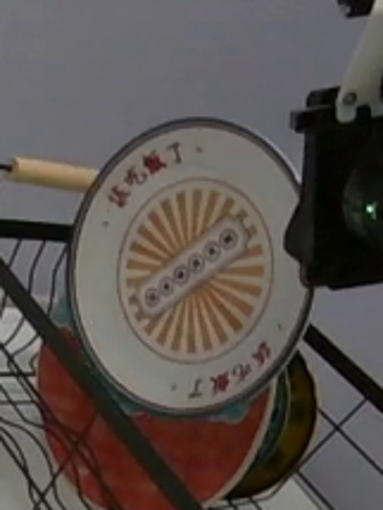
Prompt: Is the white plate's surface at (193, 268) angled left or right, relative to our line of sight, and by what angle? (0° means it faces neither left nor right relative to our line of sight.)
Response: left by 4 degrees

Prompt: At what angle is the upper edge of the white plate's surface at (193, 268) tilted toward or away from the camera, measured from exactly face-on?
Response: away from the camera by 1 degree

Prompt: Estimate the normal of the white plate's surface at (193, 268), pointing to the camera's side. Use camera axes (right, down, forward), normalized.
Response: [-0.07, -0.04, -1.00]

